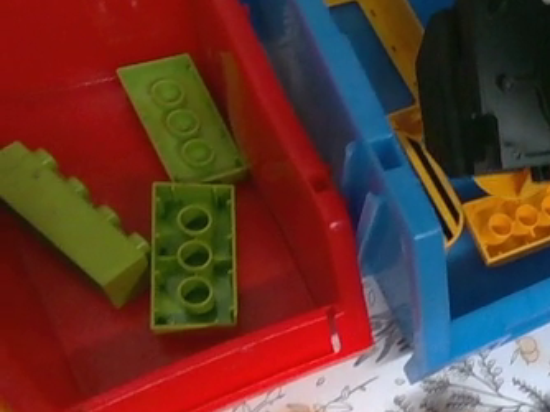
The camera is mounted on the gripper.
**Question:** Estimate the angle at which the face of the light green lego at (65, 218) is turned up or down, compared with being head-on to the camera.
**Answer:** 25° up

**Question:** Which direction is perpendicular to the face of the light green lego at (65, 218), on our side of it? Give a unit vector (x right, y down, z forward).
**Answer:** x=0.02, y=-0.44, z=-0.90

